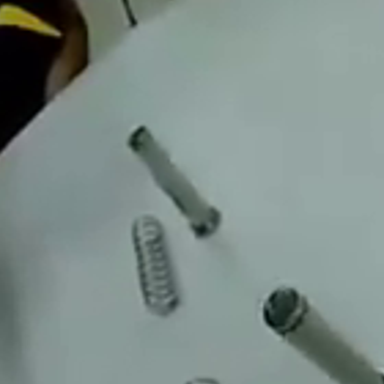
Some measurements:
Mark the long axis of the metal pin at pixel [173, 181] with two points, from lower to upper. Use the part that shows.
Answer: [213, 230] and [134, 131]
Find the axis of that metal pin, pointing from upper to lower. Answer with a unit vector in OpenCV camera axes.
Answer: [0.55, 0.63, 0.56]
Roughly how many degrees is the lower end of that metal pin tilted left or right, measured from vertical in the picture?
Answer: right by 38°
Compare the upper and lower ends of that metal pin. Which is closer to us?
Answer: upper
